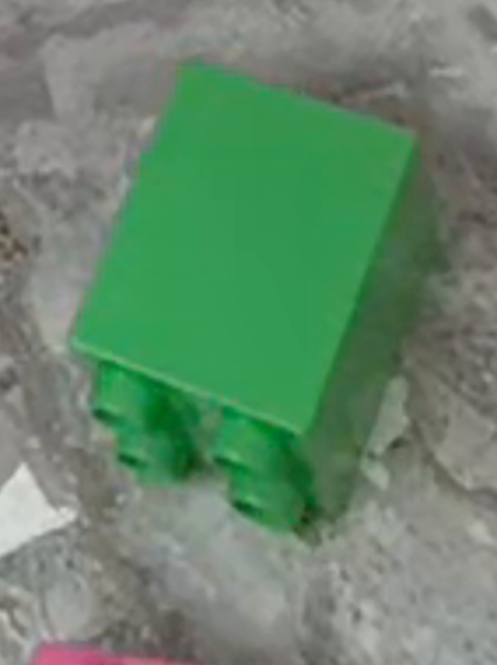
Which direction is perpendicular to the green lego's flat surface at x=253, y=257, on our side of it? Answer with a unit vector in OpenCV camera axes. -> [-0.15, -0.36, -0.92]
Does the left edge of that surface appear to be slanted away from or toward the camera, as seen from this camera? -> away
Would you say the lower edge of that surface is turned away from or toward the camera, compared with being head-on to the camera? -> toward
